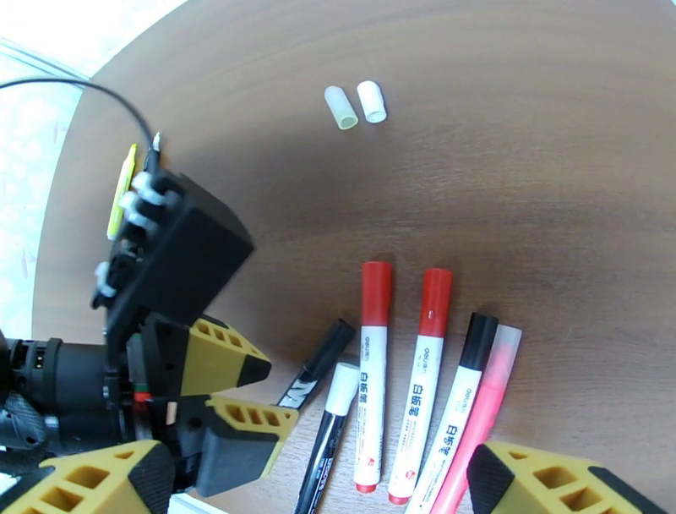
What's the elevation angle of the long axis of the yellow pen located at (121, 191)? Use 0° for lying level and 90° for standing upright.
1 degree
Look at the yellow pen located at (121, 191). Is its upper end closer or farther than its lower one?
farther
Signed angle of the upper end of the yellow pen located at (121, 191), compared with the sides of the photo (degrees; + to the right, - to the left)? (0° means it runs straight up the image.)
14
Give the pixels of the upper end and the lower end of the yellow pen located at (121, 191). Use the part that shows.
(134, 143) and (110, 239)
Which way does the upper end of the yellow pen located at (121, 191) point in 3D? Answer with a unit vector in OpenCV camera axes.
[0.11, -0.98, 0.17]
